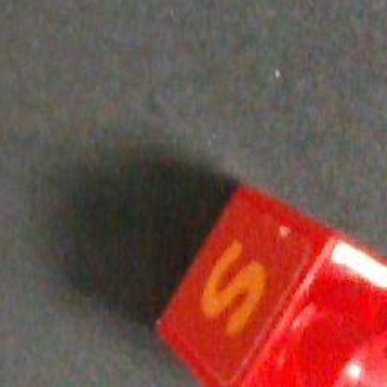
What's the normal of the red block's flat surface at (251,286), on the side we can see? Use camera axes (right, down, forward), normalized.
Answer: x=-0.80, y=-0.47, z=-0.38
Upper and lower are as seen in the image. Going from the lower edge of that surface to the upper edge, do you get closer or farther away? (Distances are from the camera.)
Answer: farther away
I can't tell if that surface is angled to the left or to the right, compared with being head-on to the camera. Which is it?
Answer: left
